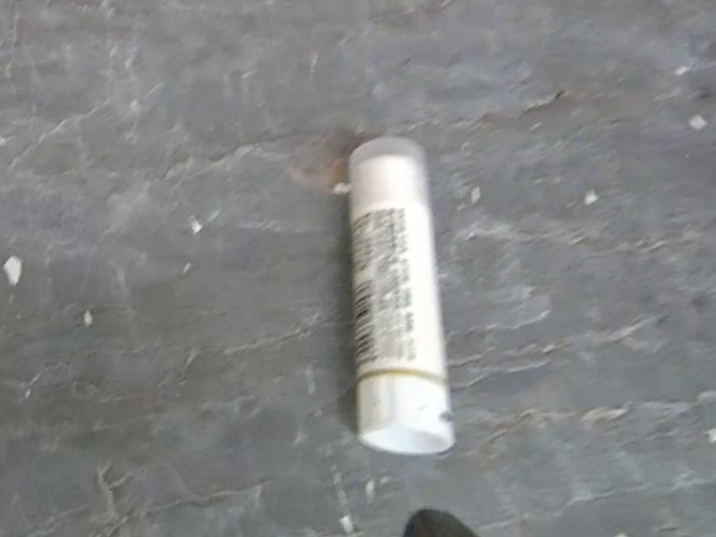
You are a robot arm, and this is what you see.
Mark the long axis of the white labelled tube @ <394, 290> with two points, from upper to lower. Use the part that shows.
<384, 135> and <405, 455>

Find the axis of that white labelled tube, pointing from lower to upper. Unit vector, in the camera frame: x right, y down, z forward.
x=-0.01, y=-0.90, z=0.44

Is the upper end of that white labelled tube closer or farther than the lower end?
farther

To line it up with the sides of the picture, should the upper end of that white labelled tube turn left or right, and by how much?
turn it right by 4°

